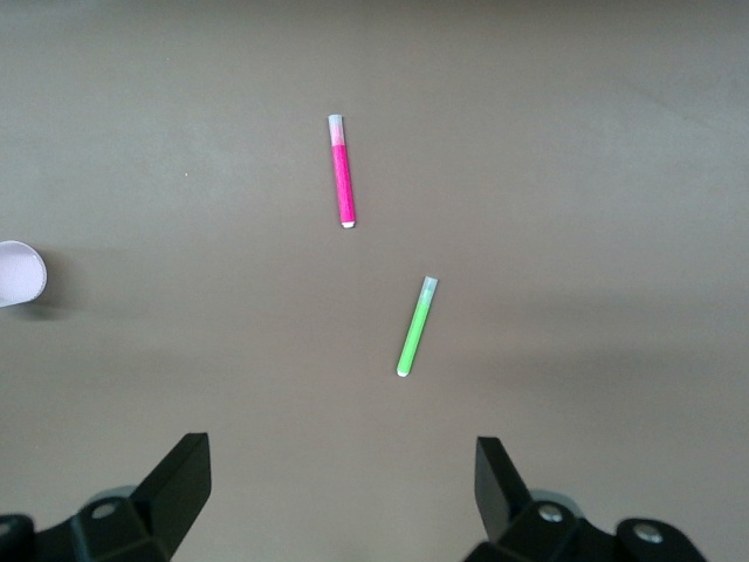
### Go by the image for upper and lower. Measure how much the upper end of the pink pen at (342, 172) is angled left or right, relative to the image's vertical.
left by 7°

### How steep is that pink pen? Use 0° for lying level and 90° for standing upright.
0°

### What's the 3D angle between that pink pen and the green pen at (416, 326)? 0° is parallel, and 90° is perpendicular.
23°

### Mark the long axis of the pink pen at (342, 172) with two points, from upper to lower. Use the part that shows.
(334, 114) and (349, 227)

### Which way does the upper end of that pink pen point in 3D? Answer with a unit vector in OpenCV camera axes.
(-0.12, -0.98, -0.14)

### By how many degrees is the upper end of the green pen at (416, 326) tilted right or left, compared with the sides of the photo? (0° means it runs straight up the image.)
right by 17°

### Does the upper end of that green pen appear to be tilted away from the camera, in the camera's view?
no

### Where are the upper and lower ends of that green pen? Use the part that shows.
(431, 277) and (401, 376)

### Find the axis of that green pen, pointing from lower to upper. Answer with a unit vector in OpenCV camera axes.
(0.27, -0.95, -0.15)

